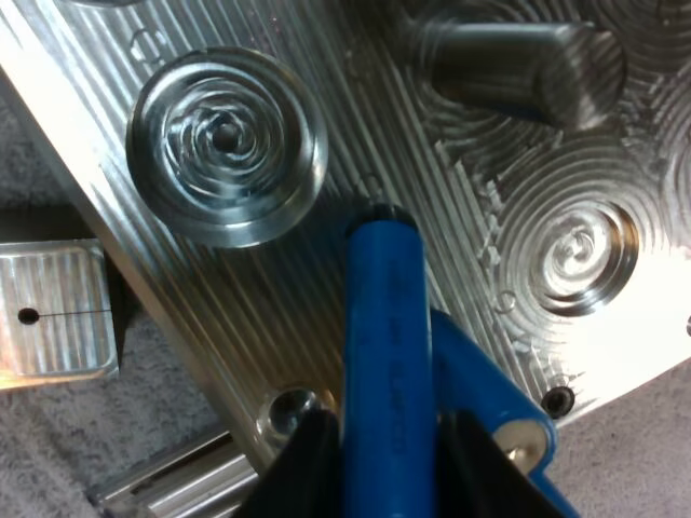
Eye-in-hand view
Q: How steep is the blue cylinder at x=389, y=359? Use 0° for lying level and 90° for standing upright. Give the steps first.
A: Ends: lower x=394, y=517; upper x=385, y=213
Axis, upper to lower (right, down, forward): (-0.03, 0.67, -0.75)
Up: (0.24, 0.33, -0.91)
Result: 63 degrees
